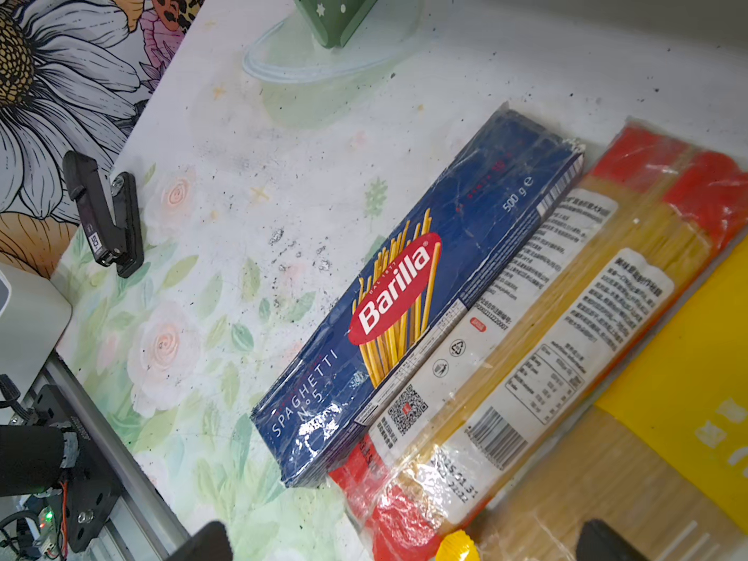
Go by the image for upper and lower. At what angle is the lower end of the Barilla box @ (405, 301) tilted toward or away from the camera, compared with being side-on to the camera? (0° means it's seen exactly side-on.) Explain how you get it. Ends: lower (271, 472); upper (550, 116)
Axis, upper to lower (right, down, forward): x=-0.64, y=0.77, z=0.02
Result: 0°
